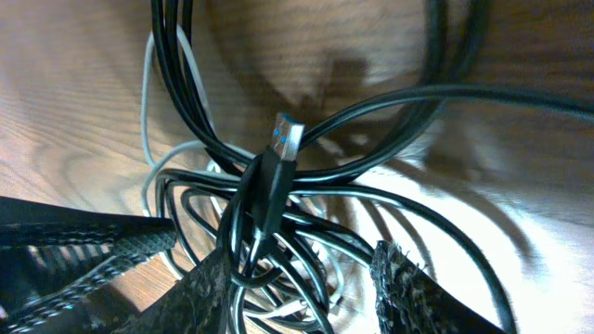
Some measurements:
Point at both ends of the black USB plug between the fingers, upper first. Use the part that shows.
(291,115) and (261,239)
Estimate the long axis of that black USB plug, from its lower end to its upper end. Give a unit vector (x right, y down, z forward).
(0.24, -0.91, -0.35)
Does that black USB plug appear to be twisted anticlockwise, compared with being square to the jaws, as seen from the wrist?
no
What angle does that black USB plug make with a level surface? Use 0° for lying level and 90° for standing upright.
11°
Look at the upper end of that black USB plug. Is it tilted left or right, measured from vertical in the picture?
right
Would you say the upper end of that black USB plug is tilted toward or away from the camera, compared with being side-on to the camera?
toward the camera
